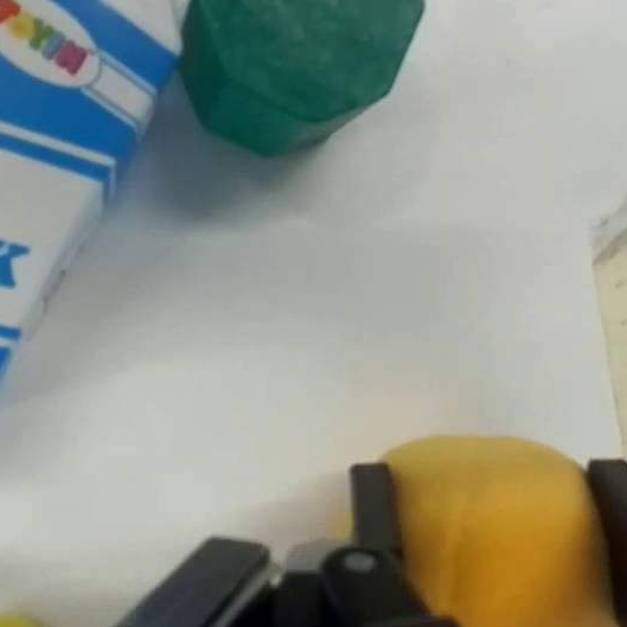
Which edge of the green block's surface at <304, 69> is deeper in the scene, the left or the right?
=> right
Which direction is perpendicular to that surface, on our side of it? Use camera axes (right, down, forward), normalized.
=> (0.25, 0.18, -0.95)
